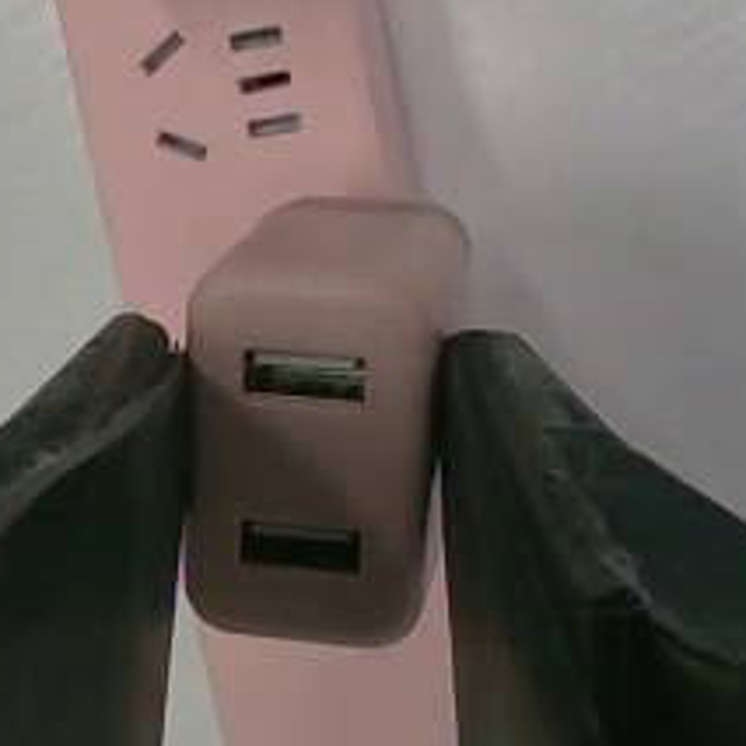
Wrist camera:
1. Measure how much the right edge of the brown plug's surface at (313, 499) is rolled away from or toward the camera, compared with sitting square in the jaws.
toward the camera by 6 degrees
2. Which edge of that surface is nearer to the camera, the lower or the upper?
the upper edge
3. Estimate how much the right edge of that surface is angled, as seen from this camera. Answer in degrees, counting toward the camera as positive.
7
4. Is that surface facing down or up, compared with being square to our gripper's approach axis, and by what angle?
up by 42 degrees
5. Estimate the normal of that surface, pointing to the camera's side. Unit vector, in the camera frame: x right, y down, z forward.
(-0.08, 0.27, -0.96)
